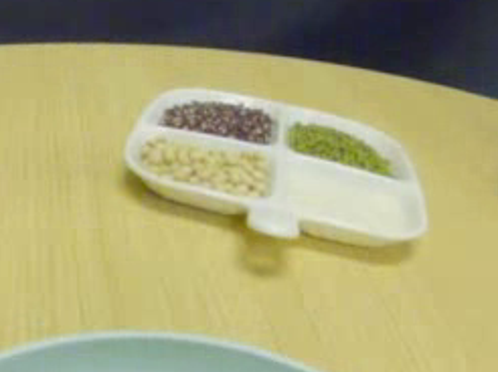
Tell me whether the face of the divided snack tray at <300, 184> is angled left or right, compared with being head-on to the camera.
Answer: right
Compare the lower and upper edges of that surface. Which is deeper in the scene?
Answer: upper
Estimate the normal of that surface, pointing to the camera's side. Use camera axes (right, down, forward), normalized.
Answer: x=0.19, y=-0.86, z=-0.48
